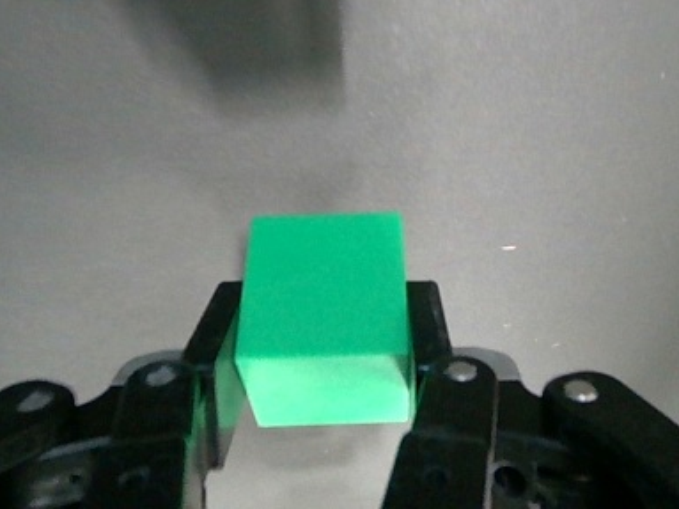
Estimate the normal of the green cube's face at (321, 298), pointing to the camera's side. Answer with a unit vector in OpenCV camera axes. (-0.03, -0.59, -0.81)
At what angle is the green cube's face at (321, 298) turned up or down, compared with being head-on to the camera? 33° up
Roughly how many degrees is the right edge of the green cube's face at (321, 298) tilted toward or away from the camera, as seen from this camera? 3° toward
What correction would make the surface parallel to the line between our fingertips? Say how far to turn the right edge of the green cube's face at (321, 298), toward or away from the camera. Turn it 1° toward the camera
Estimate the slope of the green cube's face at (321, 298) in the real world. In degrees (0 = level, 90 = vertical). 86°
